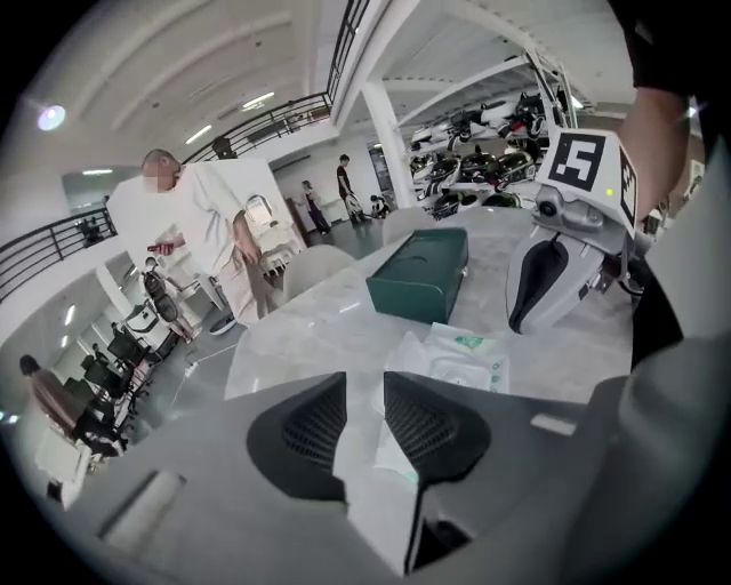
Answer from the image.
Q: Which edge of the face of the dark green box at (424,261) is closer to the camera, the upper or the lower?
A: lower
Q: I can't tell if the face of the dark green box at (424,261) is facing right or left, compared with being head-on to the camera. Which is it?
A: left
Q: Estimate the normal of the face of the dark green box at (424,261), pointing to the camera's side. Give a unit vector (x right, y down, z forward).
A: [-0.27, -0.80, -0.54]
